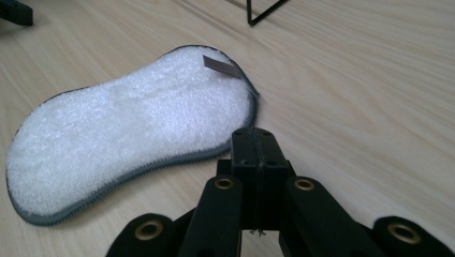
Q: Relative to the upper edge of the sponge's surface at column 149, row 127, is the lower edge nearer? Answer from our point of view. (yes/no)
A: Yes
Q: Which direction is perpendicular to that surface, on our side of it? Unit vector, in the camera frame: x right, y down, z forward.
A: x=-0.03, y=-0.49, z=-0.87
